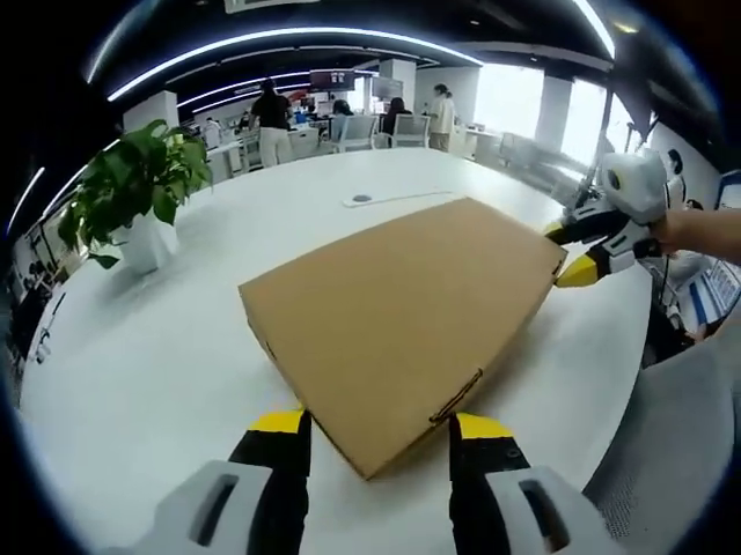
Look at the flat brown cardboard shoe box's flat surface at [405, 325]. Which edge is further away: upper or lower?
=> the upper edge
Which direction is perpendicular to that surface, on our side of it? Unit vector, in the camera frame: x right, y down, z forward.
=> [0.00, -0.76, -0.65]
